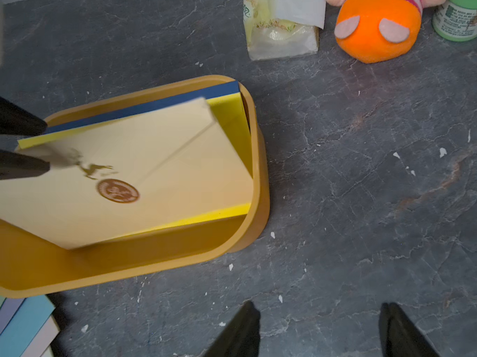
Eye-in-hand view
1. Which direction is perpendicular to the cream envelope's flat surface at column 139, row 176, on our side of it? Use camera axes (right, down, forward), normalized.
x=-0.14, y=0.64, z=-0.76
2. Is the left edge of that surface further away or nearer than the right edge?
further away
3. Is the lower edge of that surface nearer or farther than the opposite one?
farther
